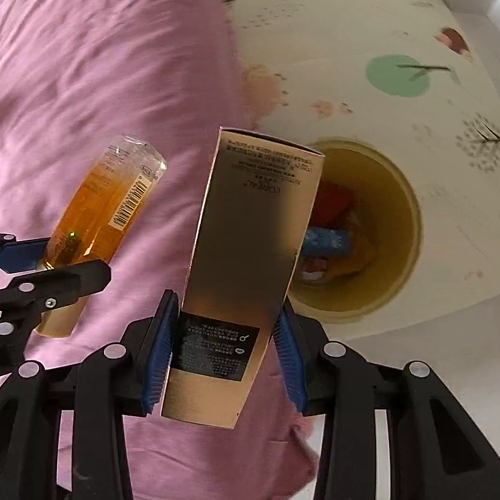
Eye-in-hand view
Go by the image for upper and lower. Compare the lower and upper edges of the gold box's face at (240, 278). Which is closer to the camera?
upper

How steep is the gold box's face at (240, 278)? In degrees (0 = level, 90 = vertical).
19 degrees

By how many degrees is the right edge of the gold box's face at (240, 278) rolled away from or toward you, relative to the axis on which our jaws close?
toward by 4 degrees

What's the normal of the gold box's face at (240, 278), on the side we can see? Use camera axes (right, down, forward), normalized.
[0.03, 0.27, -0.96]

